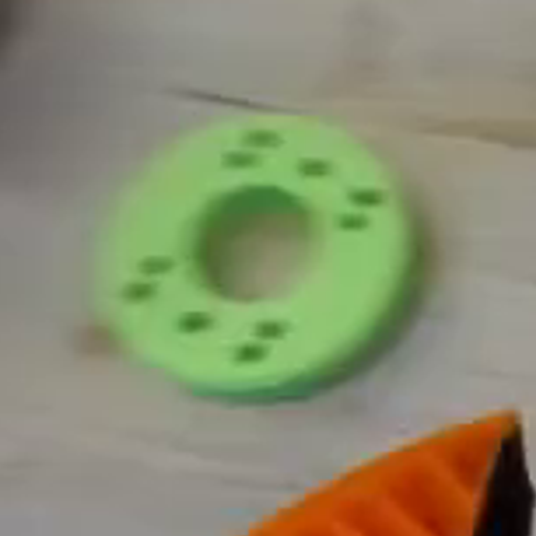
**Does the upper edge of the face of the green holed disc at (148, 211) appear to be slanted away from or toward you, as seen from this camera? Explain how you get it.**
Normal (right, down, forward): (-0.27, -0.37, -0.89)
Result: away

